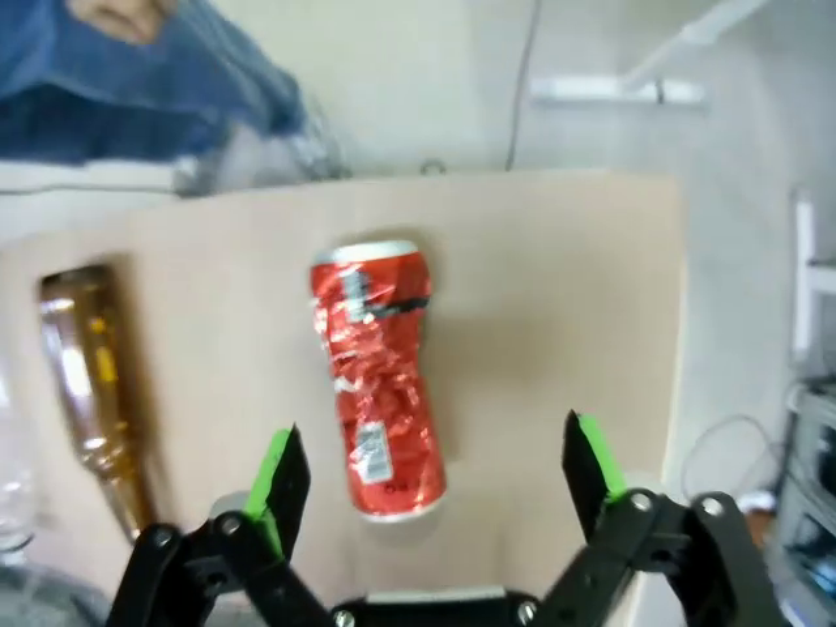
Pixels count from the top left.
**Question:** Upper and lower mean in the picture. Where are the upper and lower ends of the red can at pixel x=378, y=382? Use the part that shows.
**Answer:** x=358, y=244 and x=400, y=519

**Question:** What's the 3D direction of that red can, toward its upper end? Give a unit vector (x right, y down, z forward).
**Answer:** x=-0.12, y=-0.98, z=-0.15

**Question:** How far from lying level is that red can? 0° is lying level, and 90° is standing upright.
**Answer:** 0 degrees.

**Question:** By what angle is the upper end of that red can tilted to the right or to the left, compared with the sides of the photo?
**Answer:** Left by 9 degrees.

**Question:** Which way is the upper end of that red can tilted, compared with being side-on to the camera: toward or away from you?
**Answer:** Toward.

